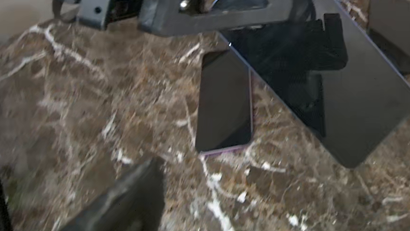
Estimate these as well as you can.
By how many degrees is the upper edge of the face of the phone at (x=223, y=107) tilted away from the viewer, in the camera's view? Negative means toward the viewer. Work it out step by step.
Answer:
Normal (right, down, forward): x=-0.23, y=-0.49, z=-0.84
Result: 31
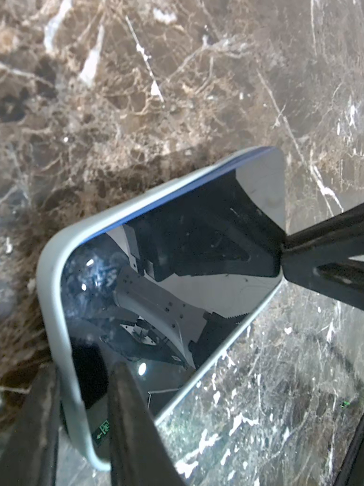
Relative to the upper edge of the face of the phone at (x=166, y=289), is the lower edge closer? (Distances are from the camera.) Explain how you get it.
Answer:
Normal (right, down, forward): x=0.79, y=0.08, z=-0.60
Result: no
